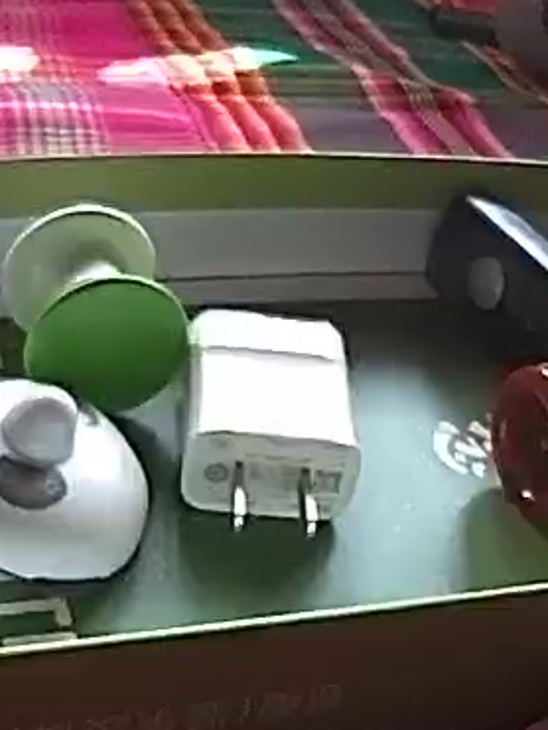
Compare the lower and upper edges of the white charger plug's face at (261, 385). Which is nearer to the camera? Lower.
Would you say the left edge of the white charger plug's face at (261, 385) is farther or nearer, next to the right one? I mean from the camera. Nearer.
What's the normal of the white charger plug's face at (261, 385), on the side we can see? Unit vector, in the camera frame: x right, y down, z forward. x=0.18, y=-0.78, z=-0.59
